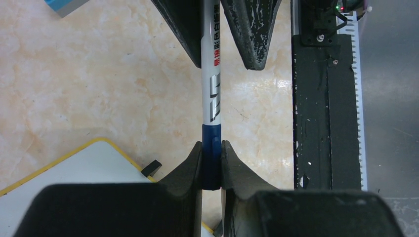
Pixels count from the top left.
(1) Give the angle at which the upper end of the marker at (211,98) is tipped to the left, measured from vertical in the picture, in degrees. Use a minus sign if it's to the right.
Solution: 0
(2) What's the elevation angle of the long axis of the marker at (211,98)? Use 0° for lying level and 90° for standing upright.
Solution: 18 deg
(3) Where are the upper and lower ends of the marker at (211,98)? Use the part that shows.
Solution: (210,0) and (212,189)
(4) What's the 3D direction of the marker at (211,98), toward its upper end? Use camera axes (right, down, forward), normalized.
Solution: (-0.01, -0.98, -0.20)
